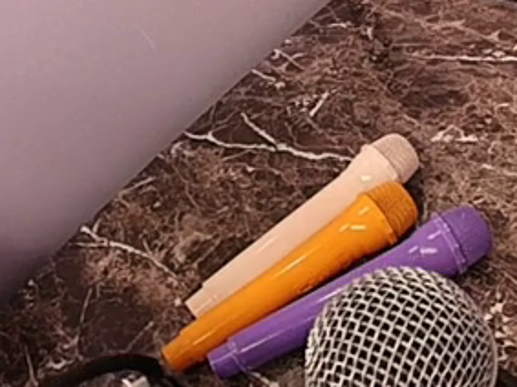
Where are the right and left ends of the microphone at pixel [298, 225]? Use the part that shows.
[407, 140] and [190, 309]
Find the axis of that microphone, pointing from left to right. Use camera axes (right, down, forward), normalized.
[0.79, -0.61, 0.05]
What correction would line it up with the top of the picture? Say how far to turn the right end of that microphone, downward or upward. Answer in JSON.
{"turn": "down", "degrees": 38}
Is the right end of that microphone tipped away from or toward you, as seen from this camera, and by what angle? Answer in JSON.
{"direction": "away", "degrees": 4}
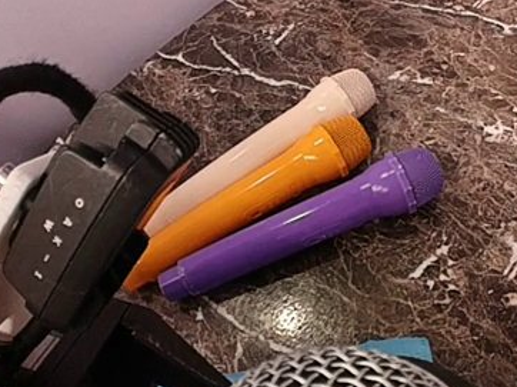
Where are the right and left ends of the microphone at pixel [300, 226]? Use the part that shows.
[438, 164] and [161, 289]
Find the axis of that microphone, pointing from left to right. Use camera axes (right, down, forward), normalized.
[0.90, -0.41, -0.13]
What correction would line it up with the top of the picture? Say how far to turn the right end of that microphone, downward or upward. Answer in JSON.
{"turn": "down", "degrees": 24}
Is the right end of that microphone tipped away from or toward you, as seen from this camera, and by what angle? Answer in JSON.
{"direction": "toward", "degrees": 5}
